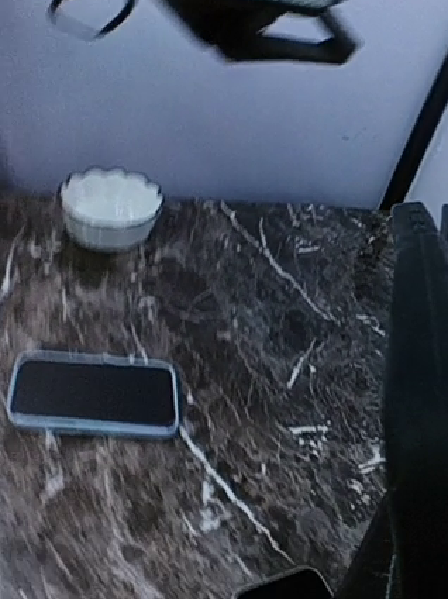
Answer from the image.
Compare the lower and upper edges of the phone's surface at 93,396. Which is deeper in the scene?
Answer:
the upper edge
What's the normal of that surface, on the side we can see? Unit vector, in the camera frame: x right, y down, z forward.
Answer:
[0.17, -0.75, -0.64]
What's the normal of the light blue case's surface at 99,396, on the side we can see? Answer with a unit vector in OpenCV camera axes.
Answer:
[0.17, -0.75, -0.64]
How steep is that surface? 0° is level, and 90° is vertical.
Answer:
1°
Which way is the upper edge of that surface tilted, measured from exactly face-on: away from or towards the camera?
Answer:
away
